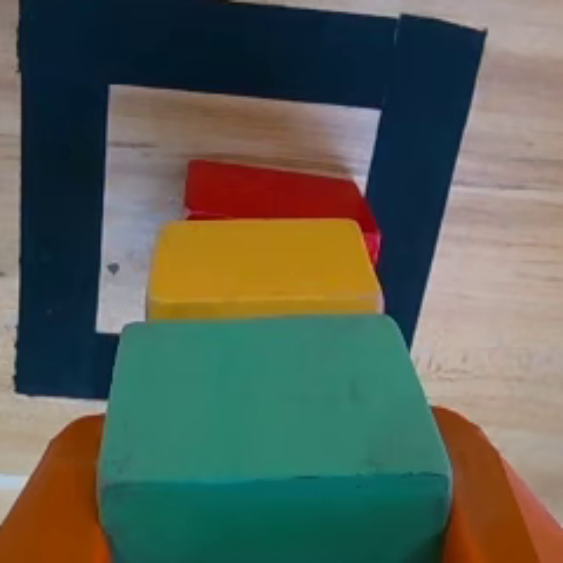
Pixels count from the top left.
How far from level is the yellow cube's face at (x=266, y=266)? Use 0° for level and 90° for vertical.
85°.
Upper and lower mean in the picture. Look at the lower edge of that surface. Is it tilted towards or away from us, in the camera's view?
Towards.
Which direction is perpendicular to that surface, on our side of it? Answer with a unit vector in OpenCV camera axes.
[-0.01, -0.89, -0.45]
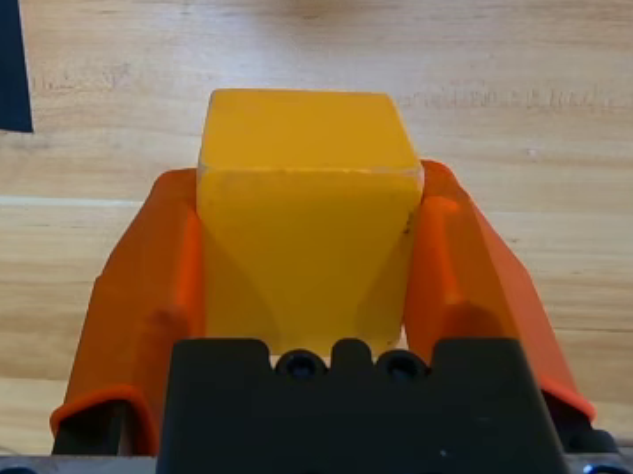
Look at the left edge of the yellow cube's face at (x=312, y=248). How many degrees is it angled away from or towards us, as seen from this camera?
Towards by 5°.
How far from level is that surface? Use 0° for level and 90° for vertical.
6°.
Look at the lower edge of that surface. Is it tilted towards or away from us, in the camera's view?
Away.
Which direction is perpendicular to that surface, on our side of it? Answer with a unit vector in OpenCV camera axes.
[0.07, 0.57, -0.82]
